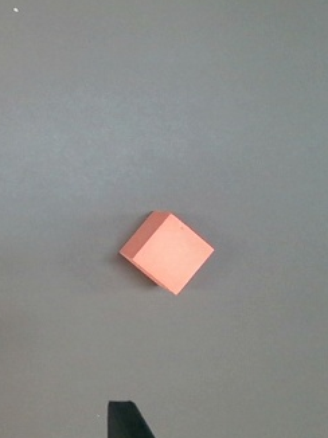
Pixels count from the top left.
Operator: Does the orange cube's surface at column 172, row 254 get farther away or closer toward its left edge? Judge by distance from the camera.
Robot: Closer.
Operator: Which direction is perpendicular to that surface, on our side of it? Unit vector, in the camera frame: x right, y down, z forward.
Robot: (0.28, 0.06, -0.96)
